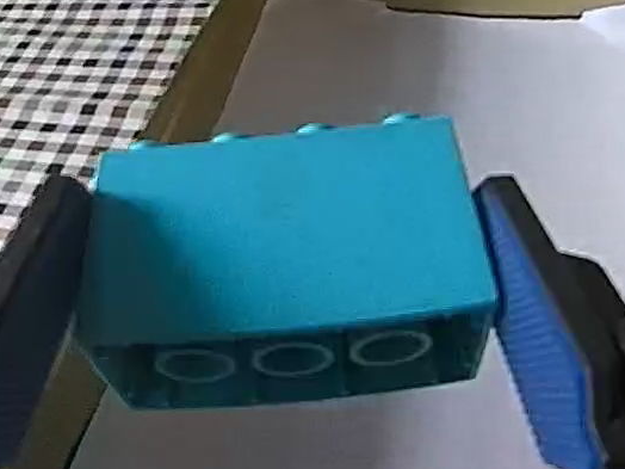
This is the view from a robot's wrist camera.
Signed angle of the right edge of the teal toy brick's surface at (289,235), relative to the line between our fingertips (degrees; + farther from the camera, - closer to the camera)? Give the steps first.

Normal (right, down, forward): x=-0.07, y=-0.50, z=-0.86
Line between the fingertips: x=1.00, y=-0.01, z=0.06
Result: -7

